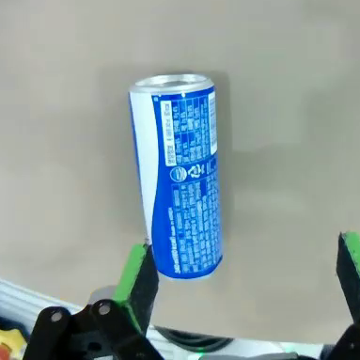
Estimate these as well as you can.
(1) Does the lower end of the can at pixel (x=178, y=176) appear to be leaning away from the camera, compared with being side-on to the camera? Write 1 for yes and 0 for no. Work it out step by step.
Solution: Ends: lower (x=191, y=278); upper (x=170, y=74)
Axis, upper to lower (right, down, forward): (0.09, 0.90, 0.42)
Result: 1
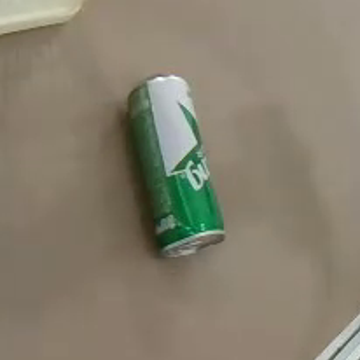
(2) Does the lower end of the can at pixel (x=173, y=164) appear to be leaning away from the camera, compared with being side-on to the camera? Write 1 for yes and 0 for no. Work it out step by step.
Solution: Ends: lower (x=195, y=252); upper (x=156, y=76)
Axis, upper to lower (right, down, forward): (0.23, 0.93, -0.29)
Result: 0
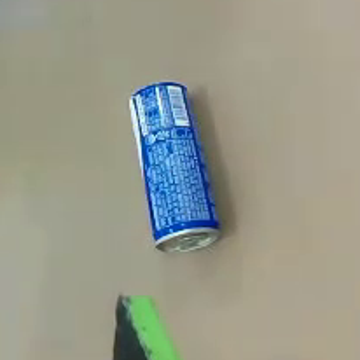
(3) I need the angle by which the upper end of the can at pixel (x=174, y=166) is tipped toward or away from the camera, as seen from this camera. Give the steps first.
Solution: Ends: upper (x=154, y=84); lower (x=192, y=249)
Axis, lower to upper (right, down, forward): (-0.22, -0.91, 0.34)
Result: Away by 22°.
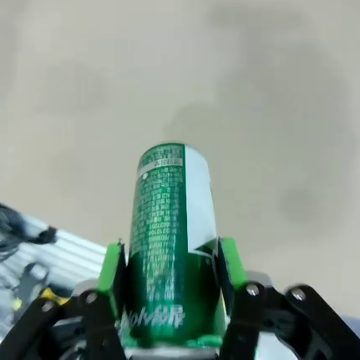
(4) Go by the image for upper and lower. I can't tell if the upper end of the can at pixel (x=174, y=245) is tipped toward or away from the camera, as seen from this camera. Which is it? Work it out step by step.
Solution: Ends: upper (x=173, y=143); lower (x=175, y=347)
Axis, lower to upper (right, down, forward): (-0.02, -0.74, 0.67)
Result: Away.
